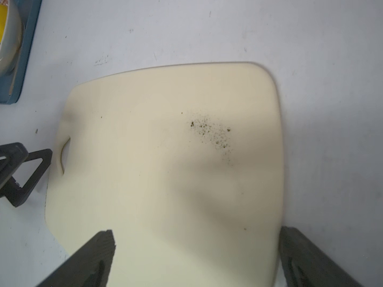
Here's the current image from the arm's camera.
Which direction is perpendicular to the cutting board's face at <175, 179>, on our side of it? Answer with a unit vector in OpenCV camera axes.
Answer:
x=-0.50, y=-0.12, z=-0.86
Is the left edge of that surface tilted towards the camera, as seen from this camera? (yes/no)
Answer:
no
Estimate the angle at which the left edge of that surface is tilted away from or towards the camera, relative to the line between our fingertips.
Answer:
away by 35°
